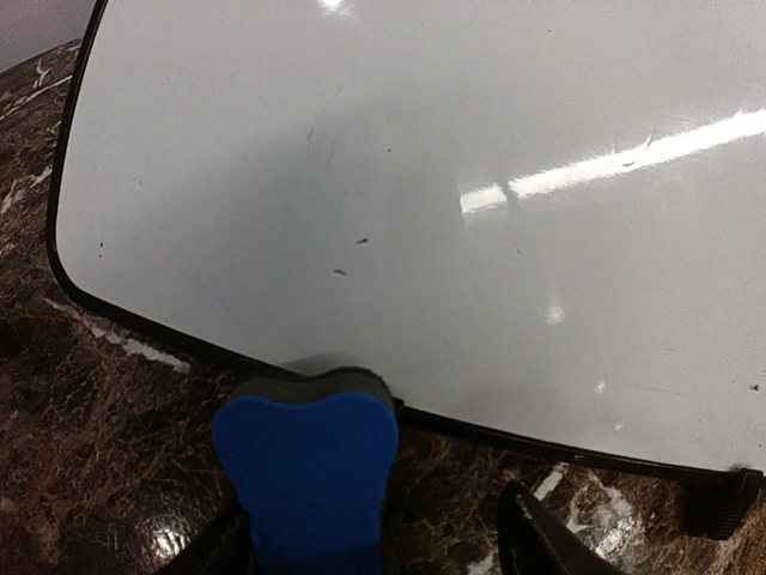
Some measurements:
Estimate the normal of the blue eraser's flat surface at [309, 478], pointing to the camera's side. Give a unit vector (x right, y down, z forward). (0.04, 0.08, -1.00)
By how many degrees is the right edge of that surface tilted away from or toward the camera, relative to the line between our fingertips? 2° away
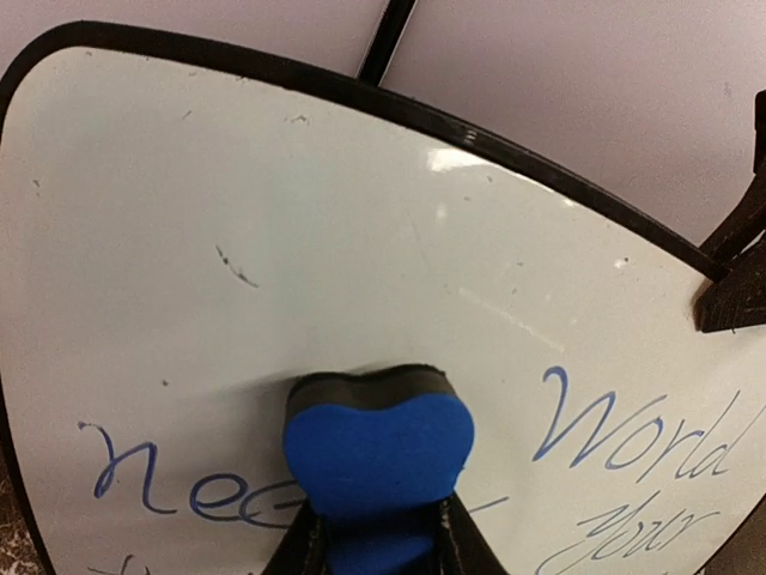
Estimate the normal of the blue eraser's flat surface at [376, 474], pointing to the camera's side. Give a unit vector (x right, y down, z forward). (0.15, 0.14, -0.98)
